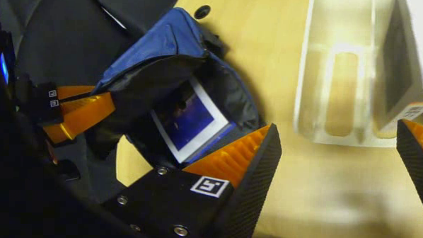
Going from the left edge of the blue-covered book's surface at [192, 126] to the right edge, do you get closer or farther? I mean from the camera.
Closer
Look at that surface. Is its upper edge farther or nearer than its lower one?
Farther
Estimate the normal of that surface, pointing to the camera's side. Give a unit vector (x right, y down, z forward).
x=-0.54, y=-0.17, z=-0.82
